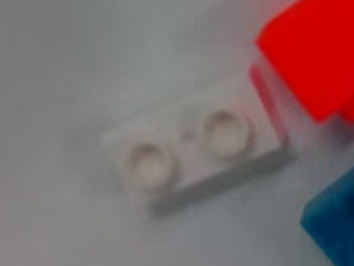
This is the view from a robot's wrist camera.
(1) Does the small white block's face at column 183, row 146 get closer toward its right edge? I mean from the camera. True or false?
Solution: true
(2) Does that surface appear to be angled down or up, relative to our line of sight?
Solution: down
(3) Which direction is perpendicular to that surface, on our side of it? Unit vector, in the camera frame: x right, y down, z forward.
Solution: x=-0.21, y=0.30, z=-0.93
